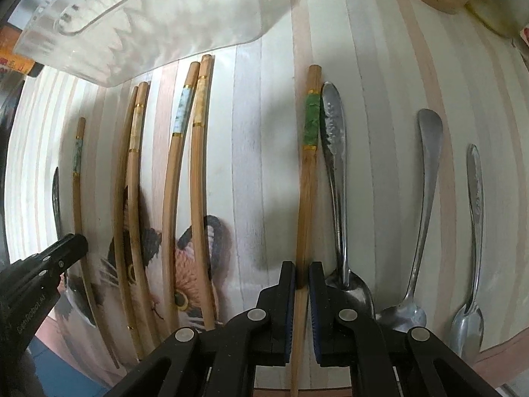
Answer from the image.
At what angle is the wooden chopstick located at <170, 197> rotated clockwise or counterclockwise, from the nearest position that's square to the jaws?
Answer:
5 deg clockwise
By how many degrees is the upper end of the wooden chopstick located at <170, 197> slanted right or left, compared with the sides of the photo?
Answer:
5 deg right
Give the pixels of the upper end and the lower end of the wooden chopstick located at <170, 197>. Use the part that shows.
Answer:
<197, 62> and <174, 336>
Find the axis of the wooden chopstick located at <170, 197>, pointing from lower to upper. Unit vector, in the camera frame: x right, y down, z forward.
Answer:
[0.09, -1.00, 0.02]
